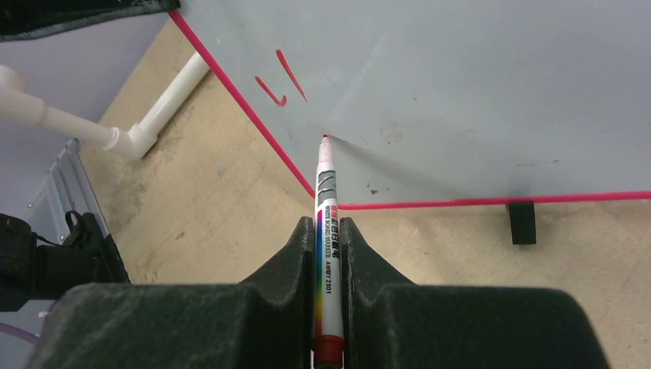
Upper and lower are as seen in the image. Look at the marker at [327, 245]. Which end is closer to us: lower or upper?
Lower
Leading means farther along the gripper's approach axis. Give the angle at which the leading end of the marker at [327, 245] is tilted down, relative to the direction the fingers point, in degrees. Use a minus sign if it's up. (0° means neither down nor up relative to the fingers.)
12
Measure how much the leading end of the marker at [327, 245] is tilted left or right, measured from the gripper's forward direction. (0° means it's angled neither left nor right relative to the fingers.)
1° left
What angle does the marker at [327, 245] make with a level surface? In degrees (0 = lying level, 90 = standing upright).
31°
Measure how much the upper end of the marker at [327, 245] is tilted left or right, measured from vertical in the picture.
1° left
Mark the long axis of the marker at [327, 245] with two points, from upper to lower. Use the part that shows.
[325, 135] and [329, 368]
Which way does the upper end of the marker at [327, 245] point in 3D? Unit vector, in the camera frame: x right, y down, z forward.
(-0.01, -0.55, 0.83)
